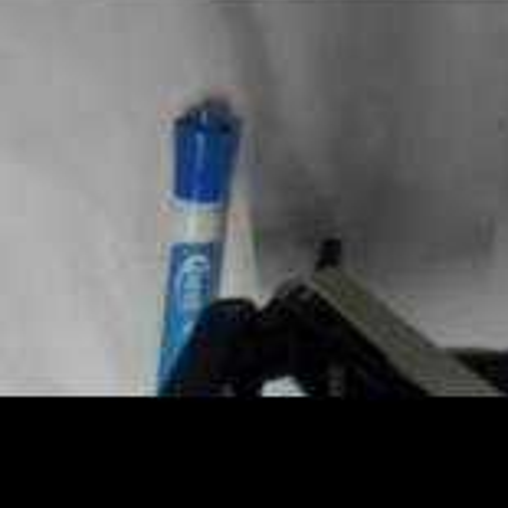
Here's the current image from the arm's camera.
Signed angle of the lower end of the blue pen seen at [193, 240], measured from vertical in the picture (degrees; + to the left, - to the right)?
8
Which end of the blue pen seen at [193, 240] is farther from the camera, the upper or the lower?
The lower end
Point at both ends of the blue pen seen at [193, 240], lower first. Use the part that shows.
[174, 383] and [211, 109]
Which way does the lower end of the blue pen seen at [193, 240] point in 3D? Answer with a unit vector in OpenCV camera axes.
(-0.13, 0.90, 0.41)
